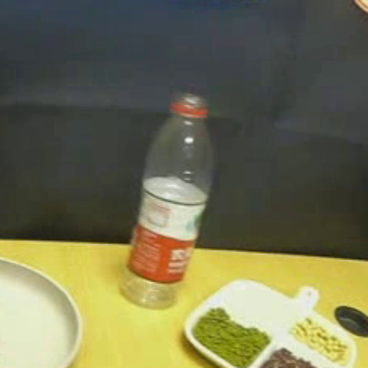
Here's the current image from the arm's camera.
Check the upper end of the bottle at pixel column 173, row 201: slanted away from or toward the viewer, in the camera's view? toward the viewer
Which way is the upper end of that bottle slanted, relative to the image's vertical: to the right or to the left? to the right
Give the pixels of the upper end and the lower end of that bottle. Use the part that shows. column 190, row 94 and column 147, row 307
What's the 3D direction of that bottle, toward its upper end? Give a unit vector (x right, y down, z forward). [0.20, -0.97, -0.14]
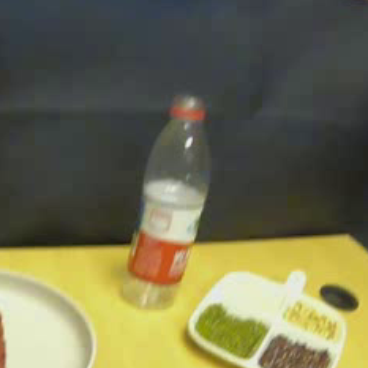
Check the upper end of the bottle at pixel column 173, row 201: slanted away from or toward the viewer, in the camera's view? toward the viewer
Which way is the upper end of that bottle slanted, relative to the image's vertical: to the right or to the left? to the right
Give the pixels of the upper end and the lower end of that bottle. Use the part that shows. column 186, row 94 and column 147, row 307
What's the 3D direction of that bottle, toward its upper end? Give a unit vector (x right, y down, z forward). [0.17, -0.97, -0.17]
